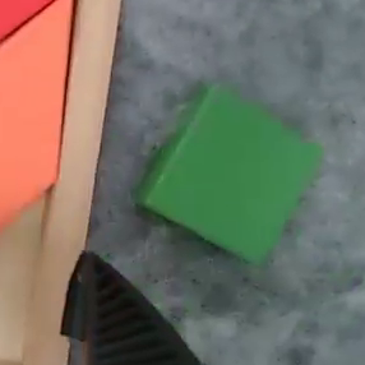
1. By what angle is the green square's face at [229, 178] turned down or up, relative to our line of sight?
Down by 2 deg
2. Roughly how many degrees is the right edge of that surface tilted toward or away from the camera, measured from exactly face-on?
Away from the camera by 28 deg
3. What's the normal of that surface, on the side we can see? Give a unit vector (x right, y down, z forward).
[0.40, 0.03, -0.91]
